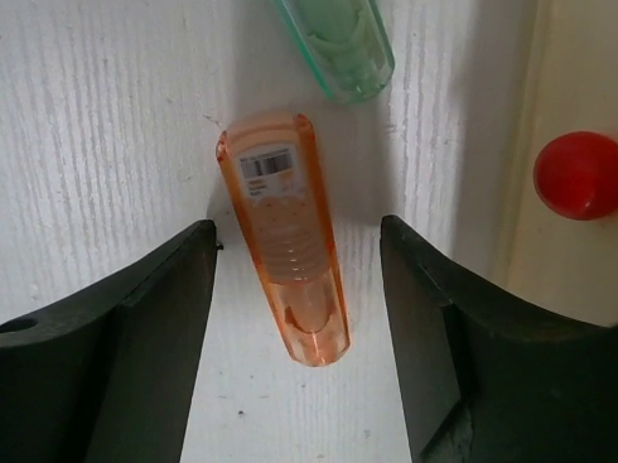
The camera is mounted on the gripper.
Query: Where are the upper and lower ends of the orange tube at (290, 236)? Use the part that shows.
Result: (261, 113) and (320, 366)
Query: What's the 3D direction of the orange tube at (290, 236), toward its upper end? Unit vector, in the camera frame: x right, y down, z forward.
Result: x=-0.18, y=-0.84, z=-0.52
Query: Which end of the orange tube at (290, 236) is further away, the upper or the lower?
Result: lower
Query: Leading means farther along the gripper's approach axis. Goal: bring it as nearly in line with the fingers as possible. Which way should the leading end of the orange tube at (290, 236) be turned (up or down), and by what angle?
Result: turn it 64° down
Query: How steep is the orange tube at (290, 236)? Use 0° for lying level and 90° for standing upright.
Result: 2°
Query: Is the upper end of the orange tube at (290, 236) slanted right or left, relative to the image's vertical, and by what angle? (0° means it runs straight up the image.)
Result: 13° left
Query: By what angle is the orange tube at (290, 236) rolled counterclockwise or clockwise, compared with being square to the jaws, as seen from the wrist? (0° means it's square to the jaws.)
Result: 10° counterclockwise
